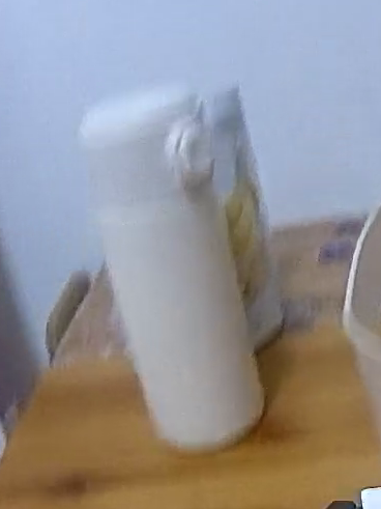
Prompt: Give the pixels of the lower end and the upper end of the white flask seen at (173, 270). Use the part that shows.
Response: (223, 446) and (135, 93)

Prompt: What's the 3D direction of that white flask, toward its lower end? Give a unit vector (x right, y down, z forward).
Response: (0.22, 0.89, 0.39)

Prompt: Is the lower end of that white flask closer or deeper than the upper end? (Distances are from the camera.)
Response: Deeper.

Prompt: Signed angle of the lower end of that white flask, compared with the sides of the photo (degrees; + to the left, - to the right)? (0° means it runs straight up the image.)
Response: -14

